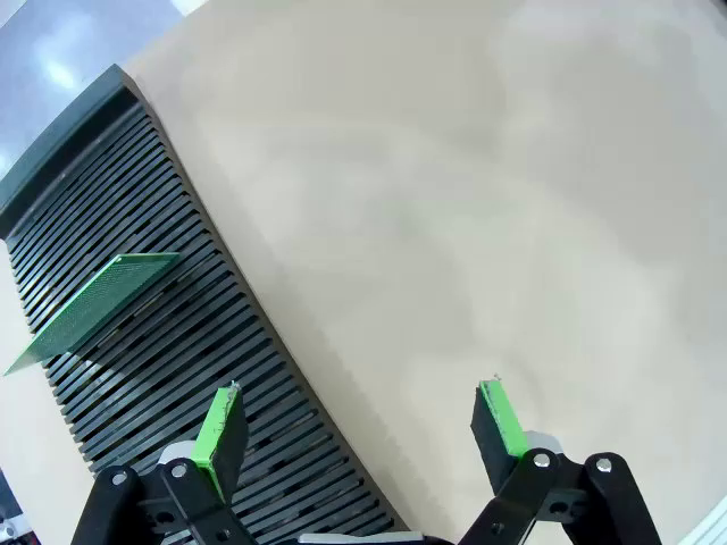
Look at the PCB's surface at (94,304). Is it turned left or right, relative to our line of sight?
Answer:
Right
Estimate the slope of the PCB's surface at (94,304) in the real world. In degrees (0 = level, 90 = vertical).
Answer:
79°
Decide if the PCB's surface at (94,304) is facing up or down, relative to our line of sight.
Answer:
Down
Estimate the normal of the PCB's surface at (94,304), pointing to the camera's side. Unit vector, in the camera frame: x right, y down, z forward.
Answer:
[0.56, 0.83, 0.02]
